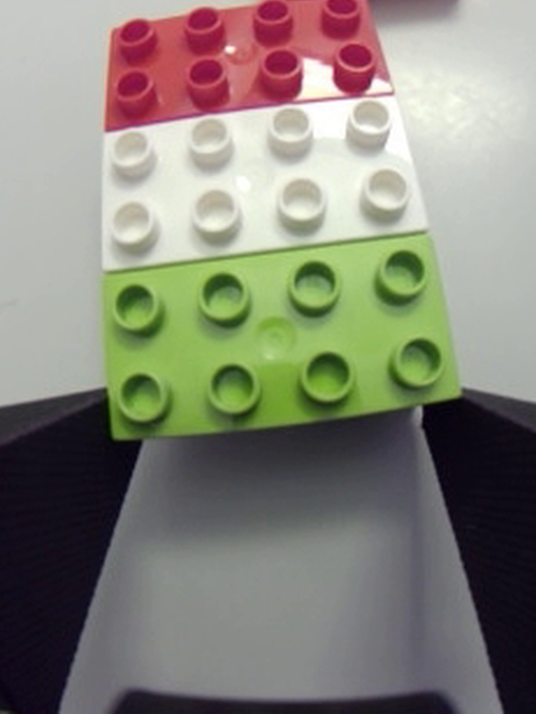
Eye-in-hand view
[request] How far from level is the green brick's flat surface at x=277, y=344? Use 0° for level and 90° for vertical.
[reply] 4°
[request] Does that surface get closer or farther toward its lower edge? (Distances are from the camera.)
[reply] closer
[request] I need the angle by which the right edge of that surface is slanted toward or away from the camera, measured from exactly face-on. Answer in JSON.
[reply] {"direction": "toward", "degrees": 3}
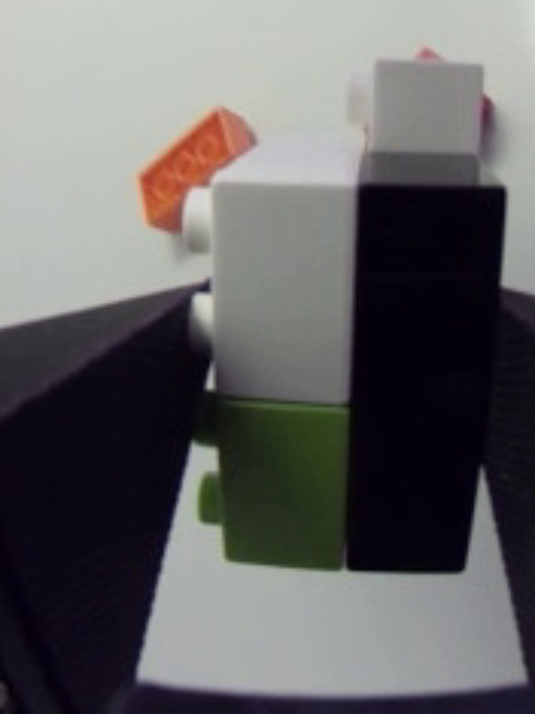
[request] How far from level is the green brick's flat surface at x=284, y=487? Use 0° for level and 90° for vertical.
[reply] 42°
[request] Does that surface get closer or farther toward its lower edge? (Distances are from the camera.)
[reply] farther
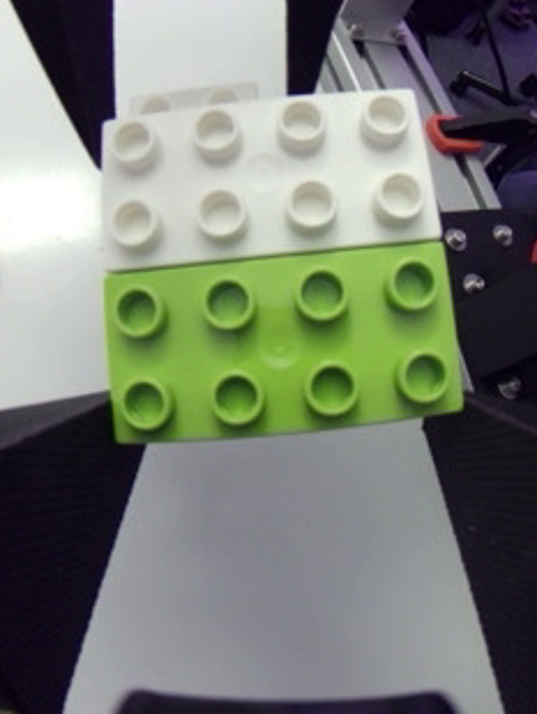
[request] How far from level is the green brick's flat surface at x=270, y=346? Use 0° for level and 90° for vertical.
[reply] 24°
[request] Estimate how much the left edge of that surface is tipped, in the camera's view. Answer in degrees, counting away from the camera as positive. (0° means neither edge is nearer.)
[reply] 2
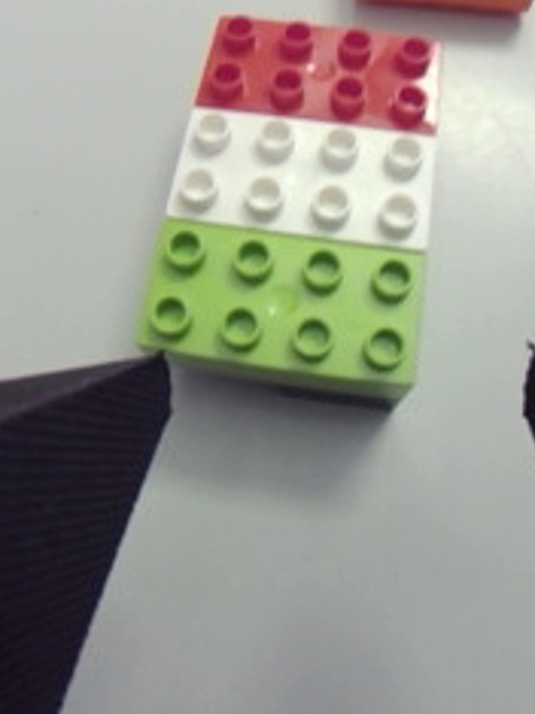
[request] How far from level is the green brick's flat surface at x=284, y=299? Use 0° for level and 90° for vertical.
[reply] 2°
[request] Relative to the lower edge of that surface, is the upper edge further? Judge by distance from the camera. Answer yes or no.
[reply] yes
